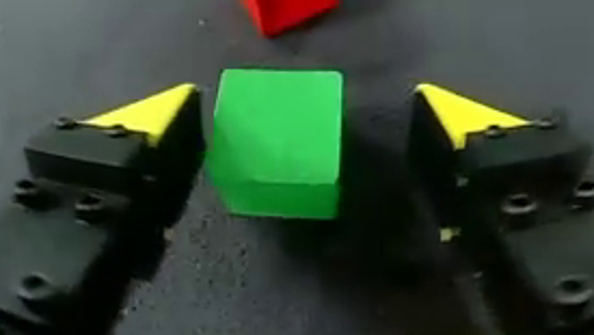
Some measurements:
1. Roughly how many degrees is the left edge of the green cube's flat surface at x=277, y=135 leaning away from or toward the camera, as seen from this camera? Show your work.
Normal (right, down, forward): x=-0.03, y=-0.42, z=-0.91
Result: 4° away from the camera
